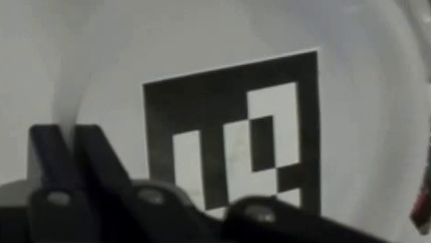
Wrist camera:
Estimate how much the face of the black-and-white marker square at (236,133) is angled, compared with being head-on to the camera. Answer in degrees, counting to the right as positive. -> 31
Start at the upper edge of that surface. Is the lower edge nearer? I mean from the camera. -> No
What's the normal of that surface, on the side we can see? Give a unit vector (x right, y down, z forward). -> [0.47, 0.20, -0.86]
